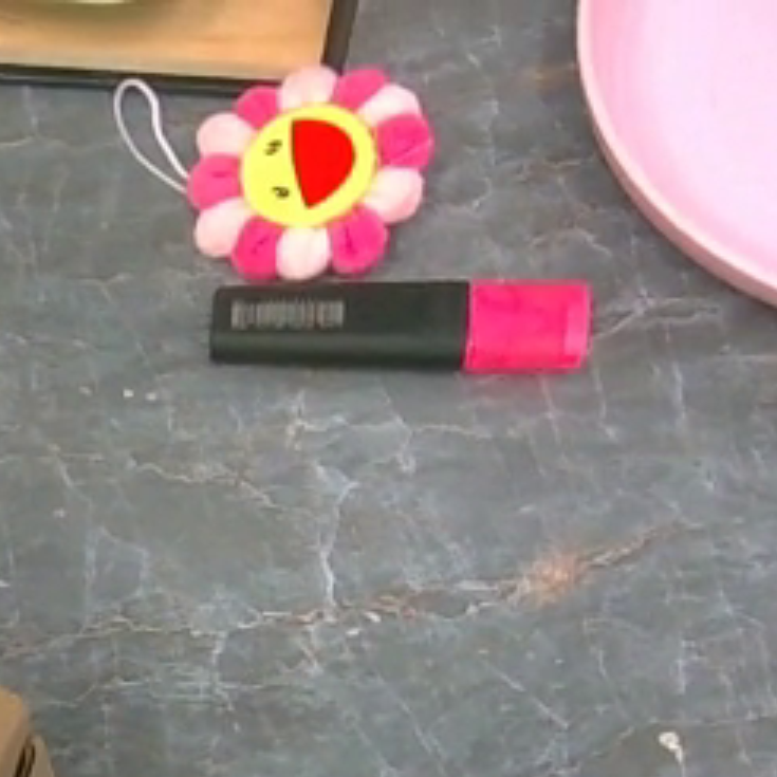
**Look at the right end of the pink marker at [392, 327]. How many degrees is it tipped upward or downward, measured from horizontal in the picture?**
Down by 2 degrees.

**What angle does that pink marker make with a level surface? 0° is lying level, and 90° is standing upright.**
3 degrees.

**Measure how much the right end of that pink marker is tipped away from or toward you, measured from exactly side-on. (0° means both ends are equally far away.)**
Away by 5 degrees.

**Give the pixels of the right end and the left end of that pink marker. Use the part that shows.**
[590, 333] and [211, 321]

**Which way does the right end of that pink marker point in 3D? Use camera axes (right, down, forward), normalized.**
[0.99, 0.09, 0.09]

